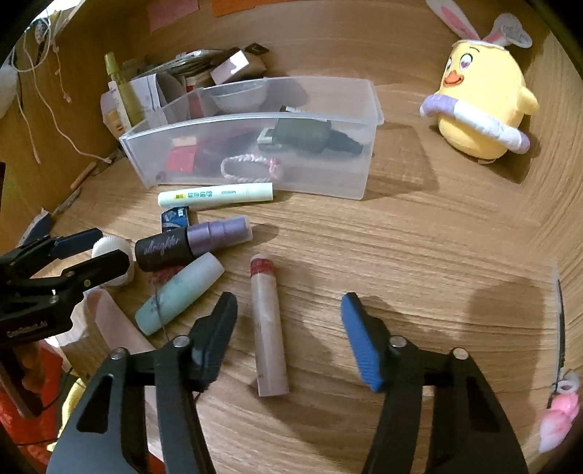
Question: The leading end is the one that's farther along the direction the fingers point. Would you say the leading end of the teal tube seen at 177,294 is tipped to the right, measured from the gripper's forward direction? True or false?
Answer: True

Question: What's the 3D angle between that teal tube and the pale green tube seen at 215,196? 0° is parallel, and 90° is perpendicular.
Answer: 43°

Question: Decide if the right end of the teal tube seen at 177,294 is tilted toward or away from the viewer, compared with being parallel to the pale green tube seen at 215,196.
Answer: Away

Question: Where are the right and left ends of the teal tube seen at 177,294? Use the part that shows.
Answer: 218,260 and 138,328

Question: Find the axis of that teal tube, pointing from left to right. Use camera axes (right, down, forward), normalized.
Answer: [0.69, -0.59, 0.42]

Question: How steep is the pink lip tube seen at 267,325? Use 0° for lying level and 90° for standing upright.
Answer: 4°

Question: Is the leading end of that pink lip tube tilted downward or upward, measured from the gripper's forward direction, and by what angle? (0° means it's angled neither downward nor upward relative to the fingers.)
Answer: Up by 40°

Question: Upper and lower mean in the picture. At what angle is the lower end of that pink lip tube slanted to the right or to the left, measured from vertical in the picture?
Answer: Right by 5°

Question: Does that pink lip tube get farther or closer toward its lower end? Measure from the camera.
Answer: Closer

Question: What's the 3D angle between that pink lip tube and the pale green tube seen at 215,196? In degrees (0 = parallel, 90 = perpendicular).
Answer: 86°

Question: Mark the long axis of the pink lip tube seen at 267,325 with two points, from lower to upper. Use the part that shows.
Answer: 274,396 and 262,254

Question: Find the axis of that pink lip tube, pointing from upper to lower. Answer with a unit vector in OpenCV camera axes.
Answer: [0.12, 0.80, -0.58]

